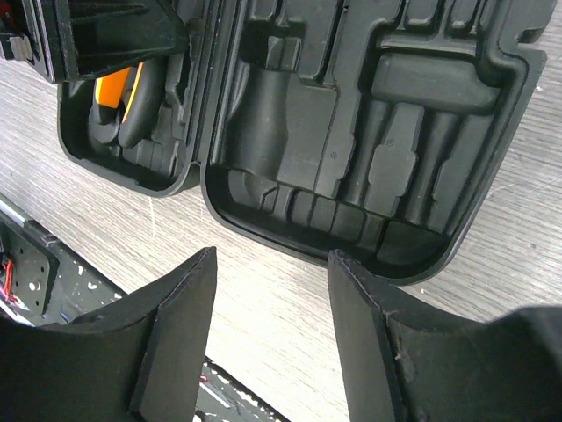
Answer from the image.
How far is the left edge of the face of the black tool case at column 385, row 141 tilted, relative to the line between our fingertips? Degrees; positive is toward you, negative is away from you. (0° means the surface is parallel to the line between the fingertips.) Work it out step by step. Normal (right, down, forward): (-0.44, 0.10, -0.89)
Line between the fingertips: (1.00, 0.00, 0.01)
Result: -27
